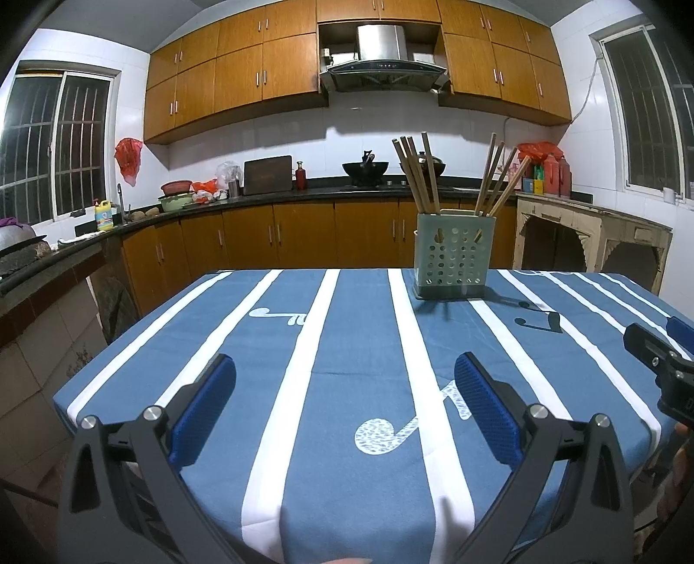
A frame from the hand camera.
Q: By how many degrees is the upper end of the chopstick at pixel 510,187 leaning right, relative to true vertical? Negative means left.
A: 30
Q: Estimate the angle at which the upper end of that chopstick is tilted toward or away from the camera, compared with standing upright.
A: toward the camera by 5°
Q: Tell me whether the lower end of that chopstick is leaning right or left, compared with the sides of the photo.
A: left
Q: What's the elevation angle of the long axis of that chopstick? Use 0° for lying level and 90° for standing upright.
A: 59°
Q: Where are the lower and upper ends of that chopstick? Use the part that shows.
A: 490,216 and 529,157
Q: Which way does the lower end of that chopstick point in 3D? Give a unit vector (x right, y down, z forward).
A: [-0.35, 0.68, 0.64]
